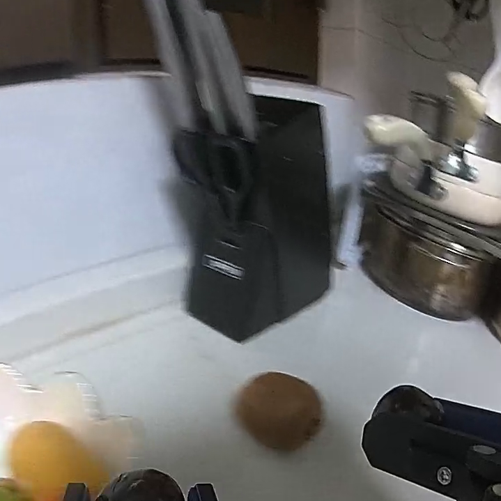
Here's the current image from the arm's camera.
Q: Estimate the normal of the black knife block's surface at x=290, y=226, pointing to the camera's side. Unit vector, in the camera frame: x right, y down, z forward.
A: x=0.75, y=0.33, z=-0.57
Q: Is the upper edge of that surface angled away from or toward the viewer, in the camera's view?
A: Toward
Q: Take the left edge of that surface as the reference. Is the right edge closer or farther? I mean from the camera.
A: Farther
